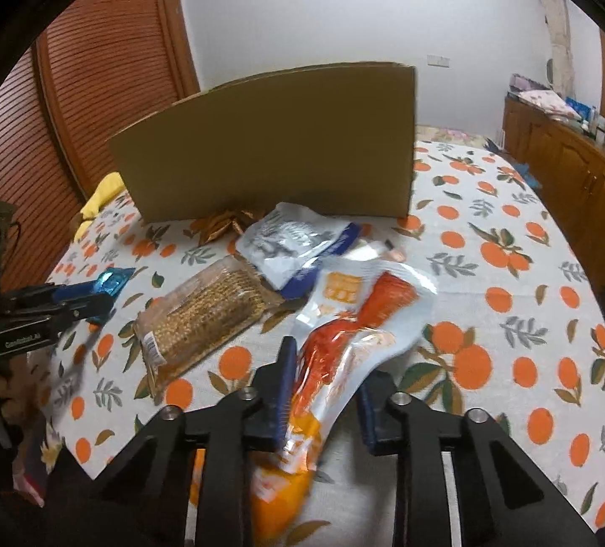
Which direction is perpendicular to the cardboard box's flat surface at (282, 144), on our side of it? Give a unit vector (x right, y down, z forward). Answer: [-0.23, 0.77, -0.60]
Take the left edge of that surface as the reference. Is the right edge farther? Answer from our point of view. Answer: no
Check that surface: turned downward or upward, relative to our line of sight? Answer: downward
